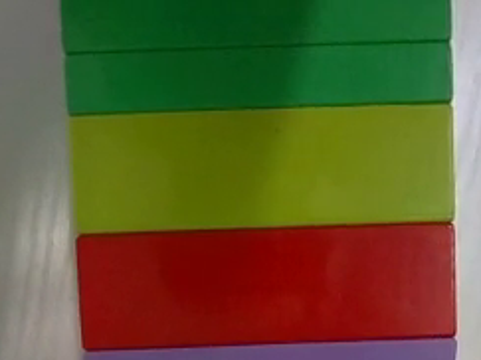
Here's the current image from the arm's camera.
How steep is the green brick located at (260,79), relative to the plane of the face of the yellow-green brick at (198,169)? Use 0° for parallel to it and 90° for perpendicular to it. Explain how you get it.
Ends: left (65,85); right (451,74)
Axis, right to left (right, down, forward): [-1.00, 0.05, 0.07]
Other normal: [-0.10, -0.27, -0.96]
Result: 1 degree

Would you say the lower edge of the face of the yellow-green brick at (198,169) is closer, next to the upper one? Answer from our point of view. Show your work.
Normal (right, down, forward): [-0.10, -0.27, -0.96]
Result: Yes

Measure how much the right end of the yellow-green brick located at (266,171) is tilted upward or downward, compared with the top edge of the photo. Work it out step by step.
Ends: right (455,168); left (71,176)
Result: Upward by 1 degree

